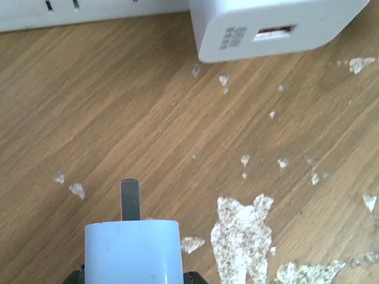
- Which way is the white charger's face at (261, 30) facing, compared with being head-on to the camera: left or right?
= Right.
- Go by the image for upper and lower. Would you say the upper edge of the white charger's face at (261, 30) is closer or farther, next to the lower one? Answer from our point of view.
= Closer.
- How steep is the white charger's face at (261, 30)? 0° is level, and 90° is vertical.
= 86°.
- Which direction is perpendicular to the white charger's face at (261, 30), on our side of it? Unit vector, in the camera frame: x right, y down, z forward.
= x=0.15, y=0.96, z=-0.24
